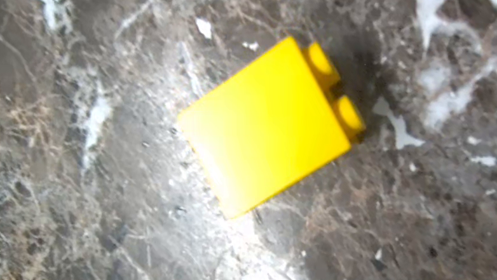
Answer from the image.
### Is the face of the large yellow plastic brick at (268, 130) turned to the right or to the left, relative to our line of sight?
to the left

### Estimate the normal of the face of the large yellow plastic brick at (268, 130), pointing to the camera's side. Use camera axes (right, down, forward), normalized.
[-0.32, 0.02, -0.95]

